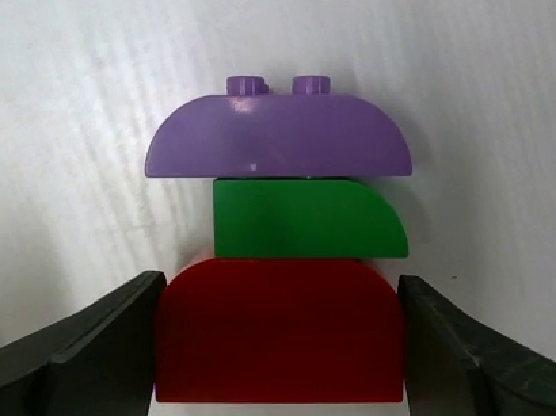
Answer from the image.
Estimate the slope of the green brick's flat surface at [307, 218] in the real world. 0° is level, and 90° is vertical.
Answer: 1 degree
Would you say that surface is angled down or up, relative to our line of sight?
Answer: down
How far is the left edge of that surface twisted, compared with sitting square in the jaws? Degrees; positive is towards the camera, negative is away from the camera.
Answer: 1
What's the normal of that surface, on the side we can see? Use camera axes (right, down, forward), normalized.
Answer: [-0.03, 0.17, -0.98]
